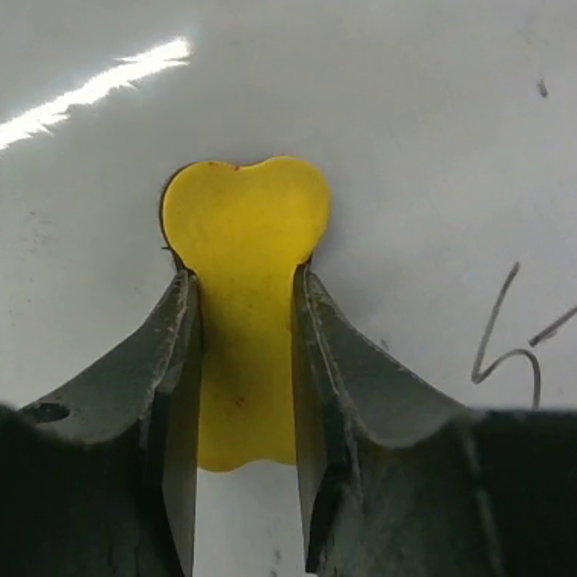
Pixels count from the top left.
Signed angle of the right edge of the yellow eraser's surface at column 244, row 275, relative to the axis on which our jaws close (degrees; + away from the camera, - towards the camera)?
10
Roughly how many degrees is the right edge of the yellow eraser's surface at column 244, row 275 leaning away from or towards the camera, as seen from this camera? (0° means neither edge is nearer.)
9° away
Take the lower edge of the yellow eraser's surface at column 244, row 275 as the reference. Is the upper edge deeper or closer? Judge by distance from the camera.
closer
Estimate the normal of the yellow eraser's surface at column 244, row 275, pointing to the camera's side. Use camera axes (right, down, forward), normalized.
(0.22, 0.18, -0.96)
